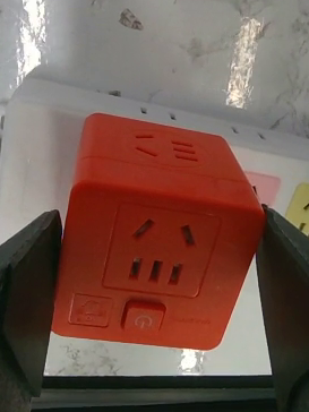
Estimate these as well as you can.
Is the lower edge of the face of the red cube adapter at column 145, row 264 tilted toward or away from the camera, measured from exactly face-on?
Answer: Away.
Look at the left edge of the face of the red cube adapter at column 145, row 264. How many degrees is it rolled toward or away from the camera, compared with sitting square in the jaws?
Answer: 6 degrees toward.
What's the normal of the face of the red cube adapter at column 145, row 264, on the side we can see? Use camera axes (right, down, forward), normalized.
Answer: (0.08, 0.48, -0.88)
